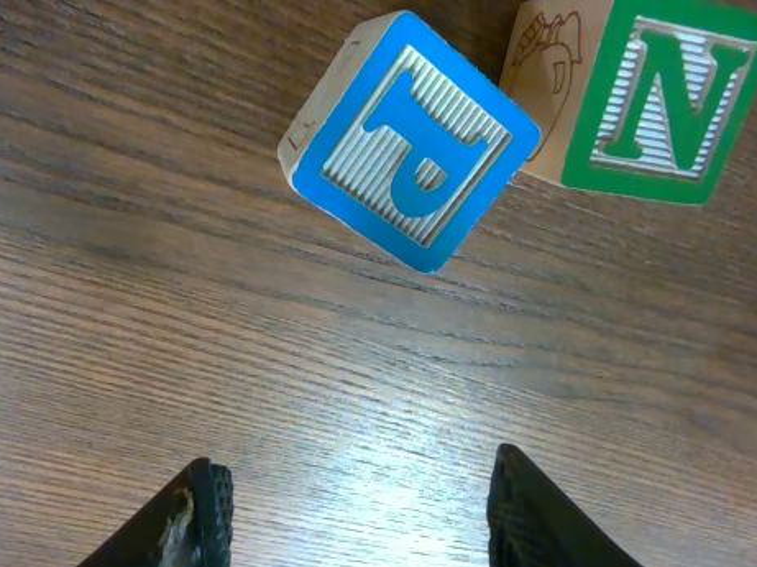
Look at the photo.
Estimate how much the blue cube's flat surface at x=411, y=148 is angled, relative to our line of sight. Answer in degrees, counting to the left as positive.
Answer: -16
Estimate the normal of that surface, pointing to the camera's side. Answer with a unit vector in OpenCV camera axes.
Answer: (0.21, 0.37, -0.90)
